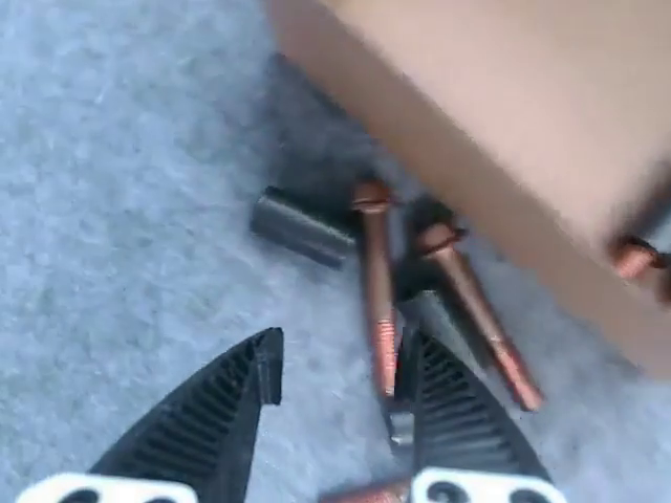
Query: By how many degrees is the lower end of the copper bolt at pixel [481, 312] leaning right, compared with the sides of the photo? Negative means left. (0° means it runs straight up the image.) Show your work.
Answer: Ends: lower [537, 408]; upper [431, 226]
Result: 30
